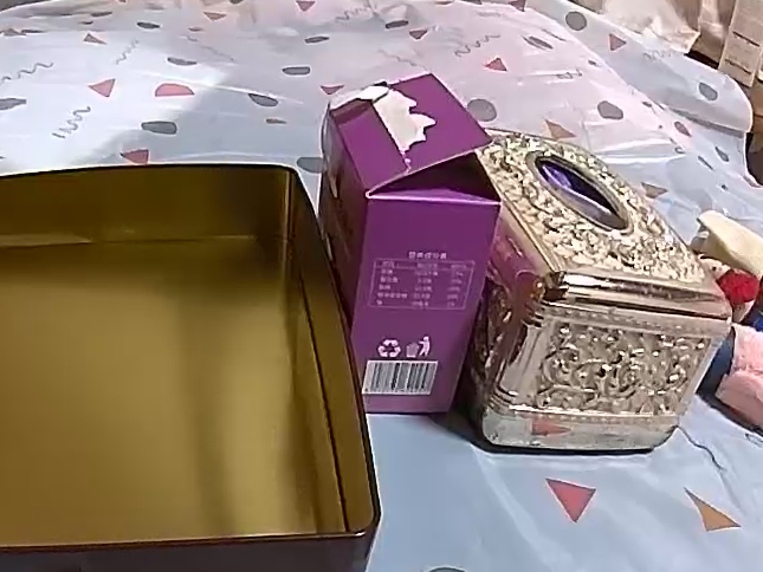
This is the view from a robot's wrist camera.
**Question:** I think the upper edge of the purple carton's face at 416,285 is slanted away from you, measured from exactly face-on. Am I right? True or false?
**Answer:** False.

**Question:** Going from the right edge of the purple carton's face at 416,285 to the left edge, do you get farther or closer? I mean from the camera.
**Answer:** Closer.

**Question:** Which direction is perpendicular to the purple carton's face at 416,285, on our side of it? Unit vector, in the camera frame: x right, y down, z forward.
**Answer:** (0.22, 0.54, -0.81)

